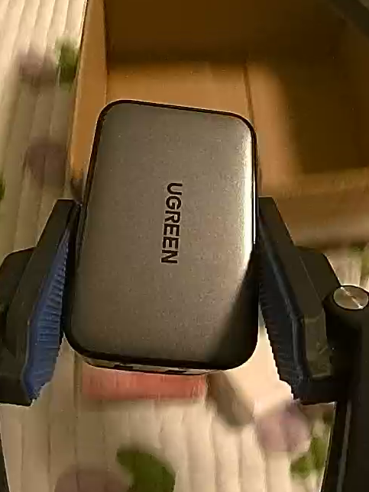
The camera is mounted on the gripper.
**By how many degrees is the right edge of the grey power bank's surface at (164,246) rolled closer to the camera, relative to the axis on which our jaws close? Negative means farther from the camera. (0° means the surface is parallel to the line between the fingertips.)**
-4

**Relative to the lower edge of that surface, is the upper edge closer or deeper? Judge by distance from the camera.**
Deeper

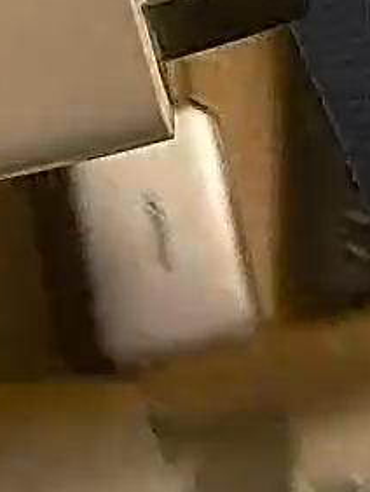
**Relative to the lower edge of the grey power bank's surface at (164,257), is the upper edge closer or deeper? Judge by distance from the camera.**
Deeper

